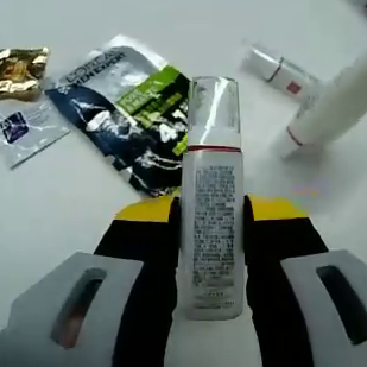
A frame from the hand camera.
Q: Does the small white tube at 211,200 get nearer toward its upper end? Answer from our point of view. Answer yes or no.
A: no
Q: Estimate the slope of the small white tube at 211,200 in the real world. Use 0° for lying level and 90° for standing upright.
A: 7 deg
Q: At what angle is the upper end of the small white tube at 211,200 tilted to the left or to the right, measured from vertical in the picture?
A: 0 deg
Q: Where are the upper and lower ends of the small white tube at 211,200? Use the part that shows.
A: 211,77 and 211,319
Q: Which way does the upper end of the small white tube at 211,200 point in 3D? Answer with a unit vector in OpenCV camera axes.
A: (0.04, -0.98, 0.19)
